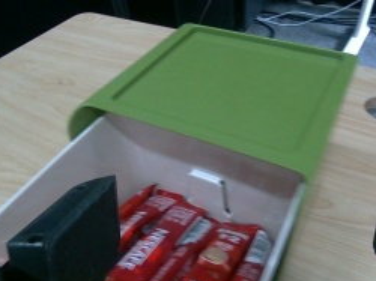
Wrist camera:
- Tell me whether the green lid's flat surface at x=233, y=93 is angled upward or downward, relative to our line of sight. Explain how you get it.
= Normal (right, down, forward): (-0.10, -0.76, -0.64)
Result: Upward.
